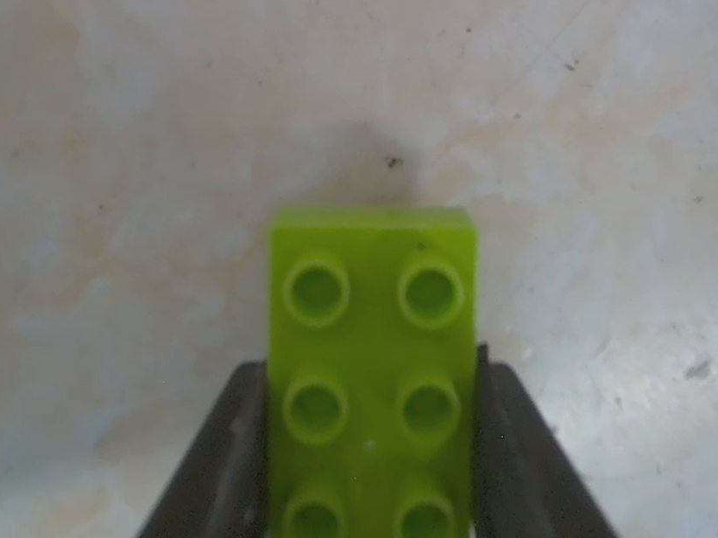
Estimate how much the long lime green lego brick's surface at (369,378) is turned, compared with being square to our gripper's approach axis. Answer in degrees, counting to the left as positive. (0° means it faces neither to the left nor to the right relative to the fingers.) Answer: 1
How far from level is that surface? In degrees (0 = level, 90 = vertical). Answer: 6°
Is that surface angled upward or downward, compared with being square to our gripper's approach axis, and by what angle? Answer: 29° upward
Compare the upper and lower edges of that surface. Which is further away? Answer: the lower edge
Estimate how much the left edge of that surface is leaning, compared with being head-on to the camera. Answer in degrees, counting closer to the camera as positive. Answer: 0
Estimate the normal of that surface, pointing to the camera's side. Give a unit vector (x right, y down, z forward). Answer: [-0.02, 0.29, -0.96]
